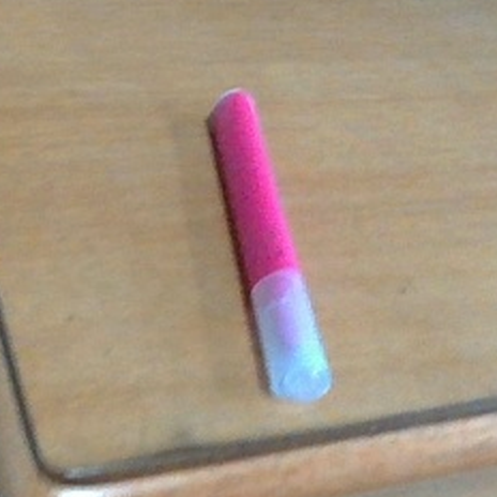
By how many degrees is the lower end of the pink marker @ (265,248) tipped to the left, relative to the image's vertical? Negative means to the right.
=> -15
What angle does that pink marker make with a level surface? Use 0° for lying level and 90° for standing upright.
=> 1°.
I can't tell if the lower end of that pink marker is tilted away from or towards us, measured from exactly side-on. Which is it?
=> Towards us.
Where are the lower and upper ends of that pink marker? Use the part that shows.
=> (304,402) and (224,92)
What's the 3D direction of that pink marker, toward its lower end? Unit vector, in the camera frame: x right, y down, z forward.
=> [0.16, 0.66, -0.74]
